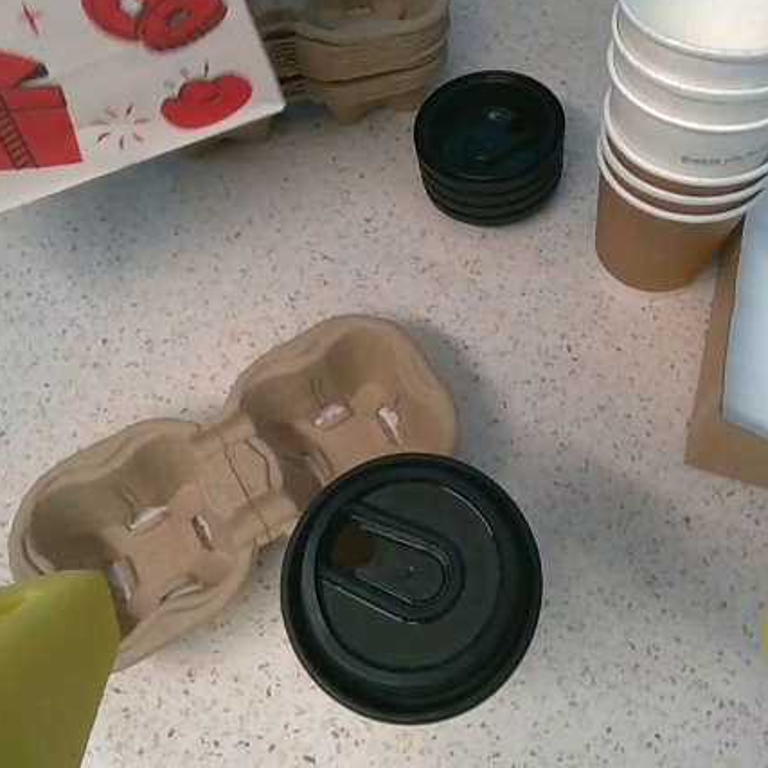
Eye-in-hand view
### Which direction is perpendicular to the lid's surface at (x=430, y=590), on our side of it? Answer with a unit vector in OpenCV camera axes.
x=-0.04, y=-0.41, z=-0.91

